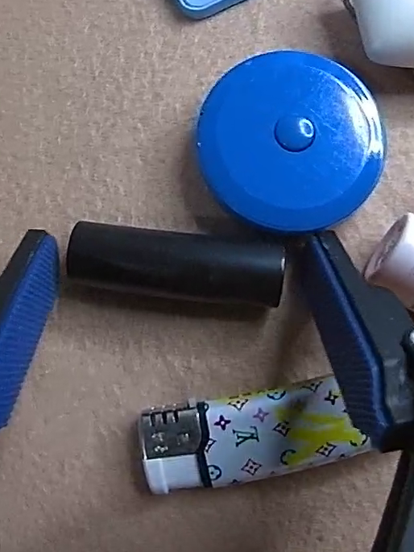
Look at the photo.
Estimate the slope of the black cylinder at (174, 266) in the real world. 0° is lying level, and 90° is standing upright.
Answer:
0 degrees
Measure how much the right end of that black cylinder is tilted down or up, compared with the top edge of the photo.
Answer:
6 degrees down
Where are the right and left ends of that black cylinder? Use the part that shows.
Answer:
(284, 274) and (65, 253)
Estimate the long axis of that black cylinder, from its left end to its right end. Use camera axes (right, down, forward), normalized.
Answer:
[0.99, 0.09, -0.05]
